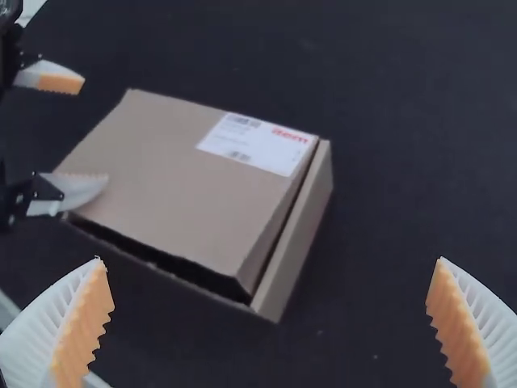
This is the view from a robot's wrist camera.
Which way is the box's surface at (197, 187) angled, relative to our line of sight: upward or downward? Up.
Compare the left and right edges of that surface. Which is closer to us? Right.
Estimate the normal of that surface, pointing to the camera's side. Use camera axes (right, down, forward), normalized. x=-0.18, y=-0.52, z=-0.83
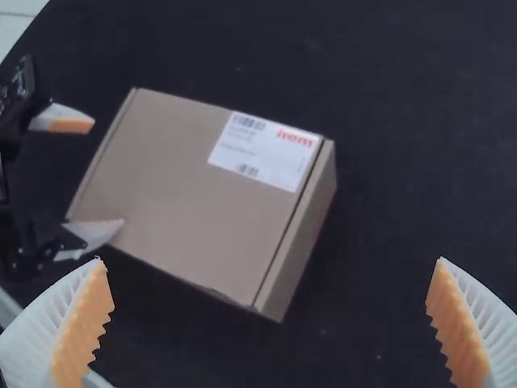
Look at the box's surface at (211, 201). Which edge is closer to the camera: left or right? Right.
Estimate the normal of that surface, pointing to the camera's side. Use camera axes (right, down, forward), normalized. x=-0.21, y=-0.36, z=-0.91
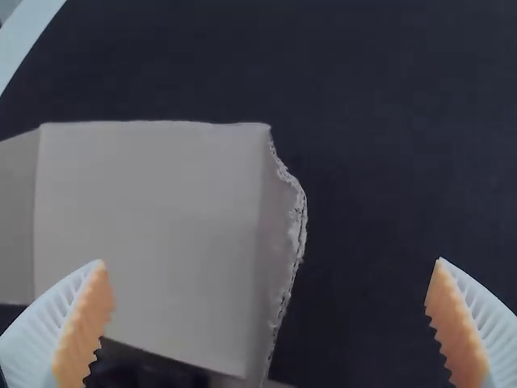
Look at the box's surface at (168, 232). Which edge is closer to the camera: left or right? Right.
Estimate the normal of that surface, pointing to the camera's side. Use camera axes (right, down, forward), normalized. x=-0.33, y=-0.01, z=-0.95
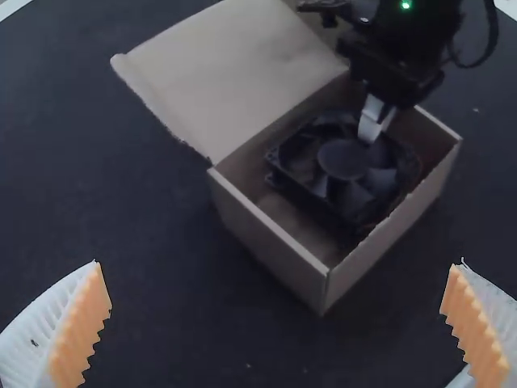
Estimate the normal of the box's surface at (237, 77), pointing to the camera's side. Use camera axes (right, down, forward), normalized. x=0.20, y=-0.22, z=-0.96
